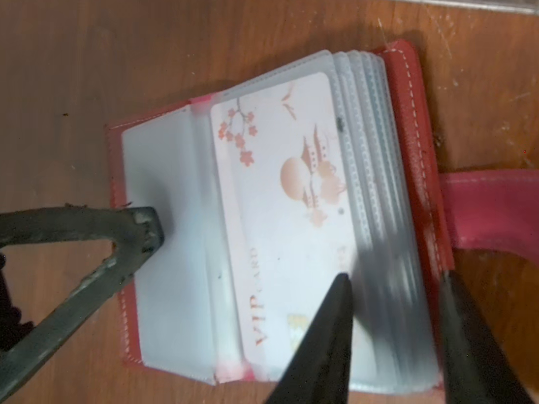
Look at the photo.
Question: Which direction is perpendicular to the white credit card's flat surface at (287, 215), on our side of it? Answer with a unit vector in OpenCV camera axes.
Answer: [-0.71, 0.24, -0.66]

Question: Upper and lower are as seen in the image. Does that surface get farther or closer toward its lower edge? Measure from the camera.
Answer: Farther

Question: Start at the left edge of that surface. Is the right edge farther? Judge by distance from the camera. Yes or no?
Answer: No

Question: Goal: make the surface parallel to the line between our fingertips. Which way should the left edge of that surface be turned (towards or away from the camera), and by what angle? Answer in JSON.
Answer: {"turn": "towards", "degrees": 26}

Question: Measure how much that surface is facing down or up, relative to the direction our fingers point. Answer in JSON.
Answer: {"direction": "up", "degrees": 25}

